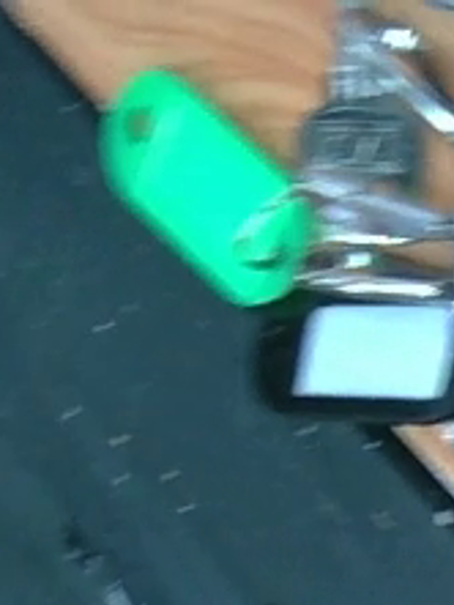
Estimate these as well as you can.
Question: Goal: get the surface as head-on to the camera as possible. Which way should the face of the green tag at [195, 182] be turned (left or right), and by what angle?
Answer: Turn it 48 degrees right.

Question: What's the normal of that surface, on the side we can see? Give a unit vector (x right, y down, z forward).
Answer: (-0.72, -0.15, -0.68)

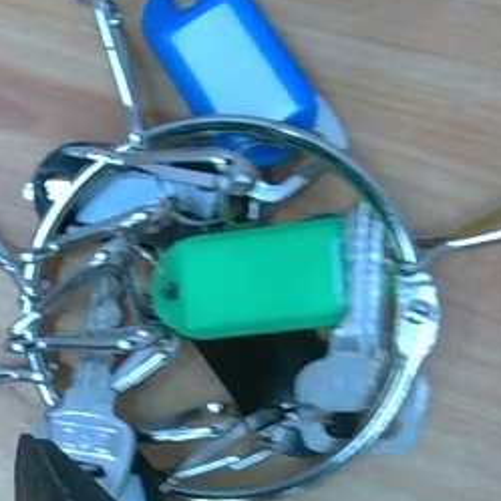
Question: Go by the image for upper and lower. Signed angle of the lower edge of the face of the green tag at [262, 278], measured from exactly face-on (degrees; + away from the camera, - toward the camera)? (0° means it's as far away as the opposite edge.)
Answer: -4

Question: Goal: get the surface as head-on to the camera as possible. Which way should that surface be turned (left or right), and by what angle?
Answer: Turn it 8 degrees left.

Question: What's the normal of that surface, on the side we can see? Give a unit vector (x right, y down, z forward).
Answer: (0.13, -0.10, -0.99)

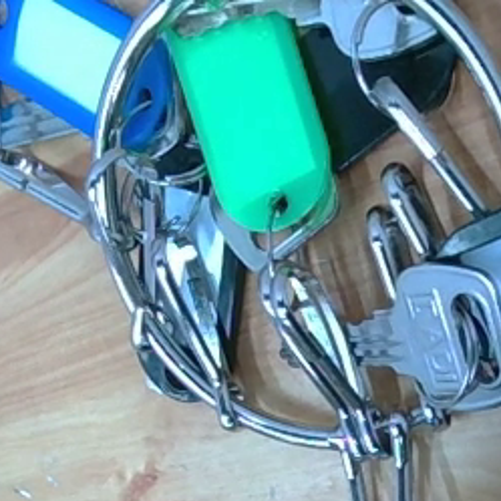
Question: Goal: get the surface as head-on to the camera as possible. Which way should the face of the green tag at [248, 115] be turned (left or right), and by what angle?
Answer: Turn it 22 degrees right.

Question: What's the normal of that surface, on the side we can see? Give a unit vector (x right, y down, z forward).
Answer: (-0.37, -0.12, -0.92)

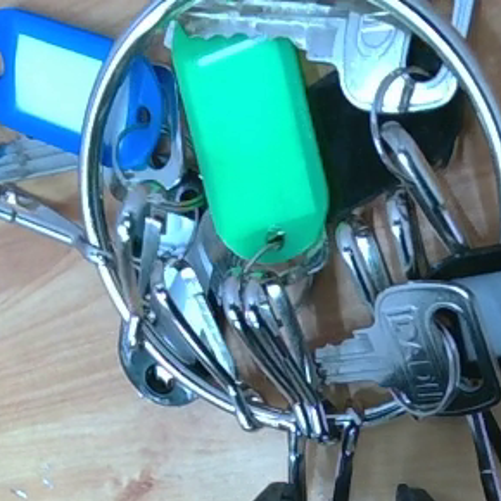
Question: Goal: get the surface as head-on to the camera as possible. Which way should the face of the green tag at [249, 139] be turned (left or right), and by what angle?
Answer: Turn it 20 degrees right.

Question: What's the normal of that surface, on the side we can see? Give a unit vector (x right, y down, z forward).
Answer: (-0.34, 0.03, -0.94)

